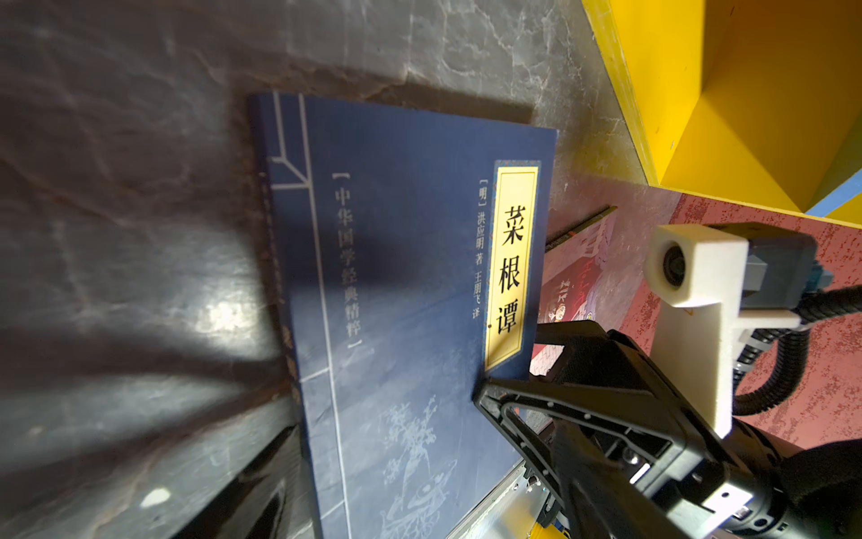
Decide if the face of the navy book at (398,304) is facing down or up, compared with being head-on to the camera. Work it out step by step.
Normal (right, down, forward): (0.66, 0.24, -0.71)
Result: Down
